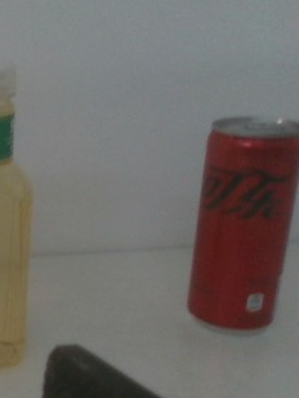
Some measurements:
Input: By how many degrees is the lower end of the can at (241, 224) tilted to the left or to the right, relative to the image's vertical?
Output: to the left by 5°
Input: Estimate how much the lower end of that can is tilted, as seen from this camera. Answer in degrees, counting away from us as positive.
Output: 23
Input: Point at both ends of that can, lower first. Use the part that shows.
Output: (231, 330) and (251, 117)
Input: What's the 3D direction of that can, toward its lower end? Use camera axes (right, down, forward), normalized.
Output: x=-0.03, y=0.94, z=0.35
